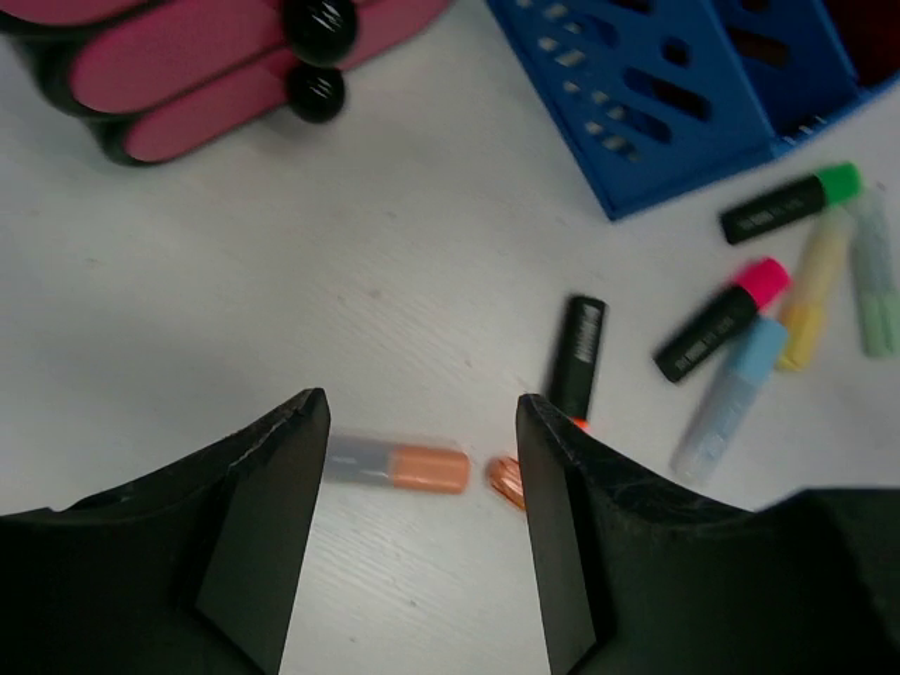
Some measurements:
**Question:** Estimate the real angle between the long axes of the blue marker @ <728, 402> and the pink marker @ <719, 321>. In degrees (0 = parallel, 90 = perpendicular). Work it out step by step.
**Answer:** Ends: upper <774, 320>; lower <683, 481>
Axis, lower to upper (right, down, forward): [0.51, -0.86, 0.05]
Other ends: right <781, 264>; left <662, 373>
Other axis, left to right: [0.76, -0.63, 0.18]
Result: 21 deg.

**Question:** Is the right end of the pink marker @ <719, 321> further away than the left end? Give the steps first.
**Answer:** Ends: right <781, 264>; left <662, 373>
Axis, left to right (right, down, forward): [0.76, -0.63, 0.18]
Result: Yes.

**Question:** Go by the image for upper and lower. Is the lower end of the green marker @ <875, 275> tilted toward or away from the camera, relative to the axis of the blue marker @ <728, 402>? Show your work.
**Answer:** Ends: lower <883, 357>; upper <866, 191>
Axis, upper to lower (right, down, forward): [0.10, 1.00, -0.01]
Other ends: lower <683, 481>; upper <774, 320>
Other axis, upper to lower: [-0.51, 0.86, -0.05]
Result: Away.

